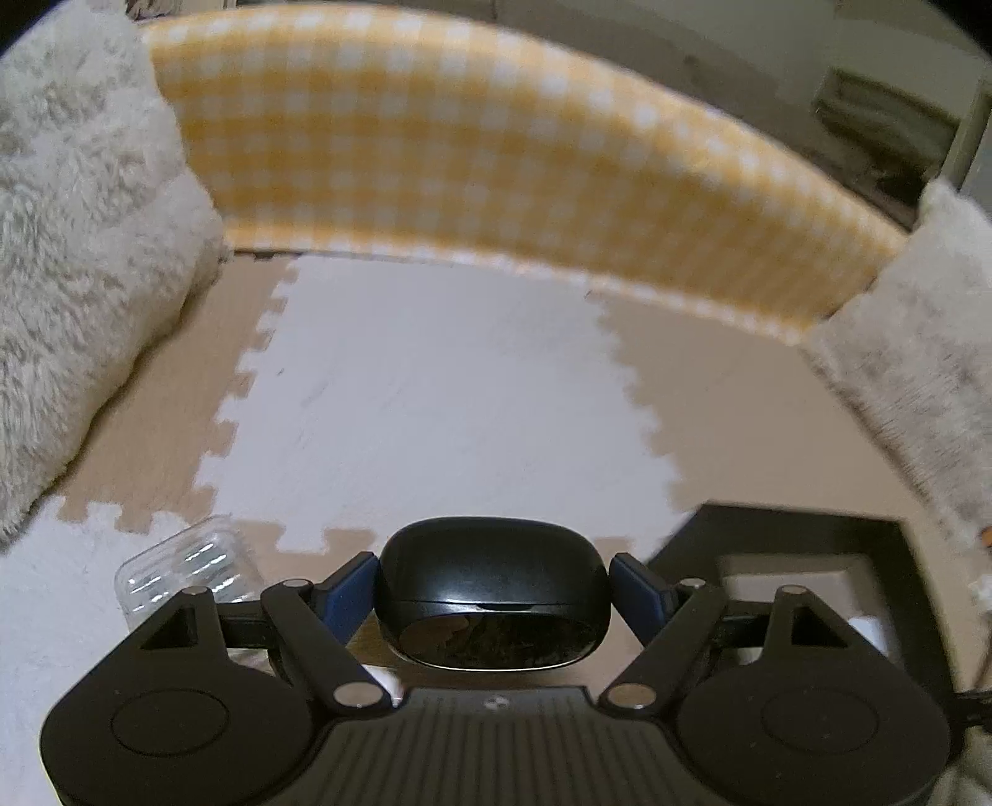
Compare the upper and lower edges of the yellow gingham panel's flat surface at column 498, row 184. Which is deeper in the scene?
lower
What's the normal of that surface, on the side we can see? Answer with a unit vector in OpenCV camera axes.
[0.02, 0.85, -0.53]
